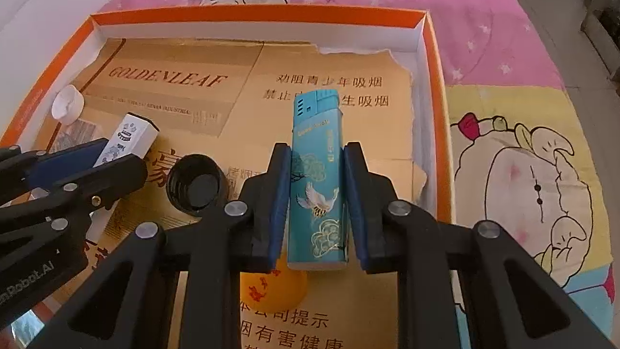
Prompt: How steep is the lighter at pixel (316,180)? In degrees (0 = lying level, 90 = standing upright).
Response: 2 degrees

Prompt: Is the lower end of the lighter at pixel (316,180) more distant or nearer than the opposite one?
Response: nearer

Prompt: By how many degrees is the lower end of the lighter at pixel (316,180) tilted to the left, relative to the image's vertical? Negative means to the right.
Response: 1

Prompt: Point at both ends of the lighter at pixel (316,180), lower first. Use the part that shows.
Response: (315,269) and (317,89)

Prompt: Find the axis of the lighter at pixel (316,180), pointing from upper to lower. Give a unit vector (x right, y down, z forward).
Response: x=-0.02, y=0.92, z=-0.39

